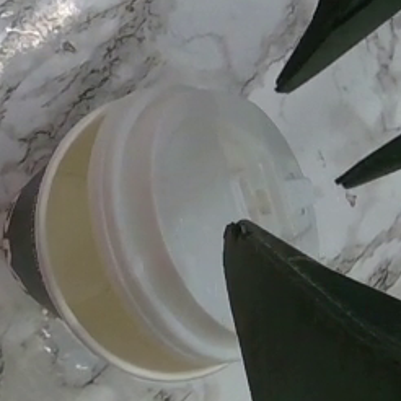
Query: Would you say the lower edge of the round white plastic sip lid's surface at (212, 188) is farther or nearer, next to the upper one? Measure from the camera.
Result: Nearer
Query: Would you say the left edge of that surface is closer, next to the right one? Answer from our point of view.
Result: Yep
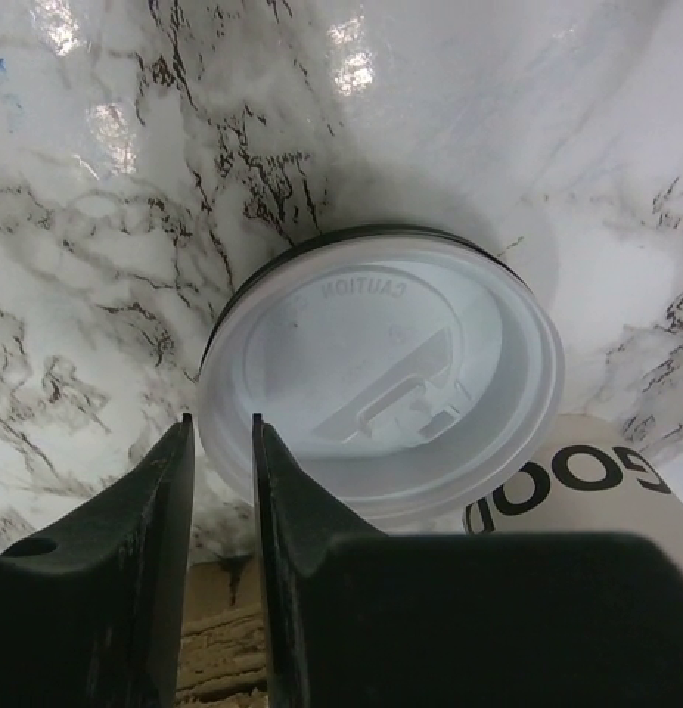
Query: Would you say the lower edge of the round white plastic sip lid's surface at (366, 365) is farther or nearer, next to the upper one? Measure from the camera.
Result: Farther
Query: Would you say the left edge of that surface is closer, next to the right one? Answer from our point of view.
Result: Yep
